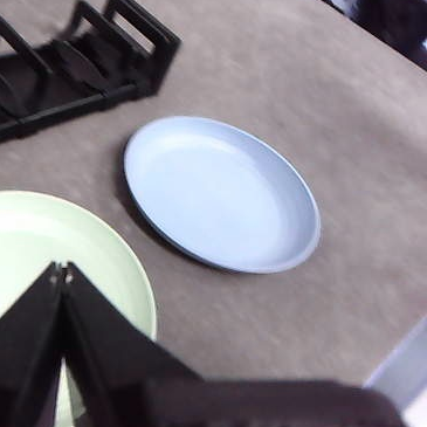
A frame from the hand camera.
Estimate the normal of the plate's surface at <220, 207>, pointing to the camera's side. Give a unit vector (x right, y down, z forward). x=0.41, y=-0.61, z=-0.67
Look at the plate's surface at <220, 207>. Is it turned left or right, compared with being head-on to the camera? right
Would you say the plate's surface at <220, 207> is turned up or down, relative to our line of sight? up
